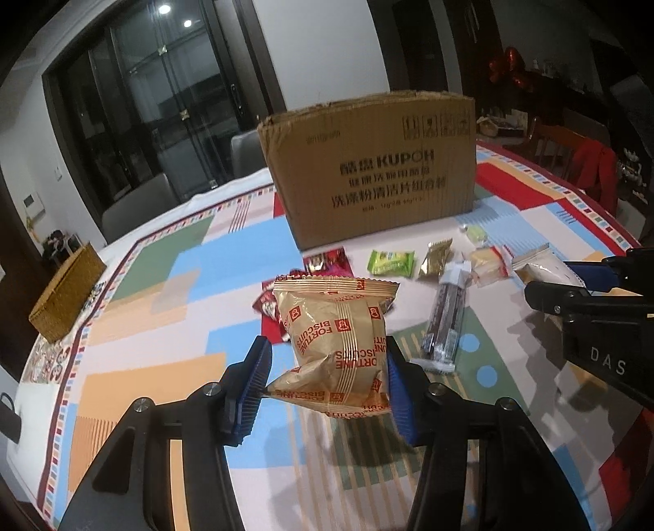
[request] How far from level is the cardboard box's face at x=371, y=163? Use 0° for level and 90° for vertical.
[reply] 88 degrees
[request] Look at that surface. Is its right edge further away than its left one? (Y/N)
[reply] Y
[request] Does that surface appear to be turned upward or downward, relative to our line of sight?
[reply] downward
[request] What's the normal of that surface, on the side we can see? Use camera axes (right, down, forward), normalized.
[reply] [0.11, 0.64, -0.76]
